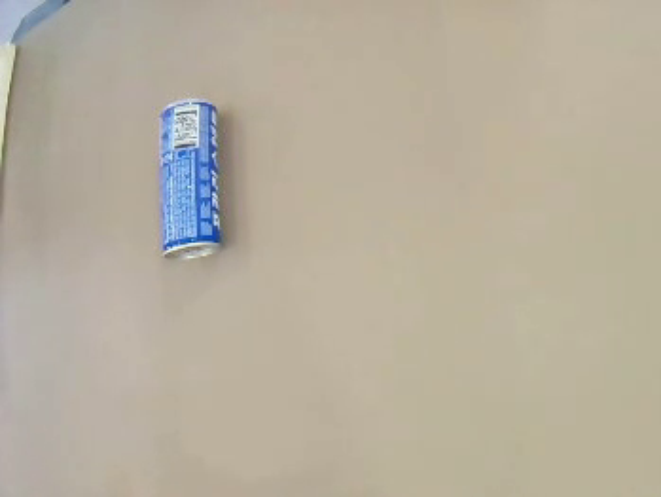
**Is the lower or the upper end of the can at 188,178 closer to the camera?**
The lower end.

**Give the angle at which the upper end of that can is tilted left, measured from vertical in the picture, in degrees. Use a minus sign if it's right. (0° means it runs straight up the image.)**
-1

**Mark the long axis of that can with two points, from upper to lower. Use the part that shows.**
191,100 and 189,257

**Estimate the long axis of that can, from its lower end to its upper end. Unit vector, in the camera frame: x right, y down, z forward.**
(-0.07, -0.99, 0.13)

